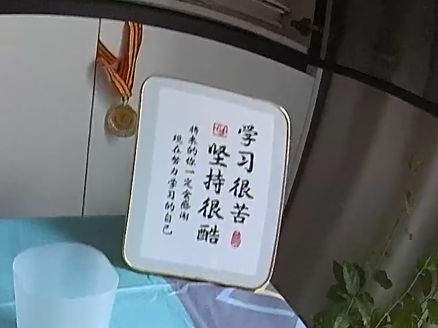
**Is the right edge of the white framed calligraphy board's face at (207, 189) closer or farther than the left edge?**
Farther

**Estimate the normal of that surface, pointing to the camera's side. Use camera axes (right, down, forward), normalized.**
x=0.31, y=-0.12, z=-0.94

